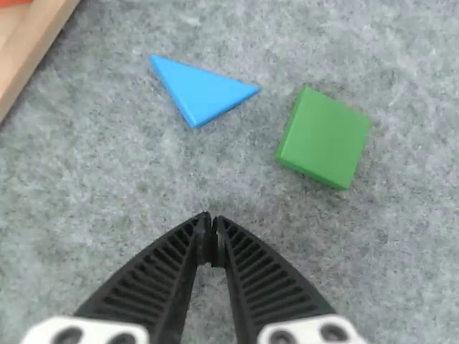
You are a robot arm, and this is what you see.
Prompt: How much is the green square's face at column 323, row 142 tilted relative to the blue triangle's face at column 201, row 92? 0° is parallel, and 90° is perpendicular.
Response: 1°

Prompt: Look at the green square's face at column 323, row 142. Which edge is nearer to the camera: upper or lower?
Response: lower

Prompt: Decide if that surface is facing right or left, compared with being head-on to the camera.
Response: right

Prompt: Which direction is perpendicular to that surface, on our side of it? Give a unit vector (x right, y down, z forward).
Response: [0.19, -0.11, -0.98]

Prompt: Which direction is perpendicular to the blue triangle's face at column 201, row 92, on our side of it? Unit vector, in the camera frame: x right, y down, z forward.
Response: [0.21, -0.13, -0.97]

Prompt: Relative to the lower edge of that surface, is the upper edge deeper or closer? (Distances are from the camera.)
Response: deeper

